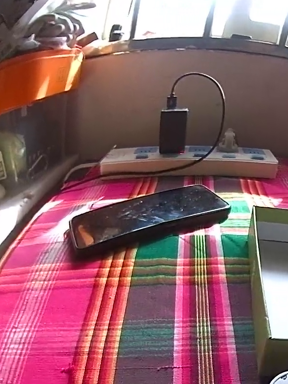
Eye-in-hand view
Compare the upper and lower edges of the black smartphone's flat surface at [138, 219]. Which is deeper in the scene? upper
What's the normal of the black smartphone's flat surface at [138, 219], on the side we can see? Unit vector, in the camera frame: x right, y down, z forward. x=-0.08, y=-0.92, z=-0.39
